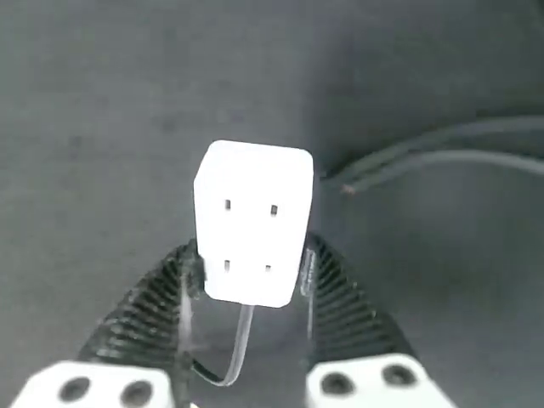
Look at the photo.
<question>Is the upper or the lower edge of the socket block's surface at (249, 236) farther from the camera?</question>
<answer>lower</answer>
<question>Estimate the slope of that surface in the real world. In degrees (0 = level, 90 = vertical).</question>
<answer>4°</answer>
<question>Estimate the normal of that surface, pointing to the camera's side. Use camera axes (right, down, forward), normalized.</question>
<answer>[-0.08, 0.55, -0.83]</answer>
